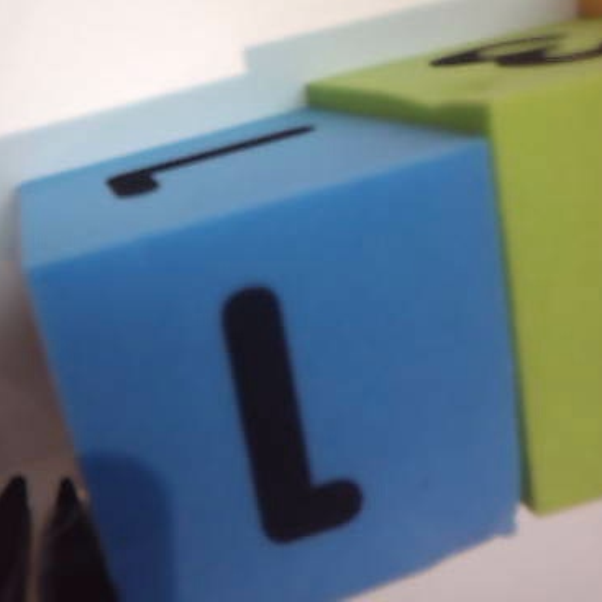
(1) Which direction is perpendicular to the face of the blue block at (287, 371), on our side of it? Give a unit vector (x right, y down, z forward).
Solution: x=0.40, y=0.32, z=-0.86
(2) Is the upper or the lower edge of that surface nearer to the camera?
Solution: the upper edge
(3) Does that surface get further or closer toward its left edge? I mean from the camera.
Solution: closer
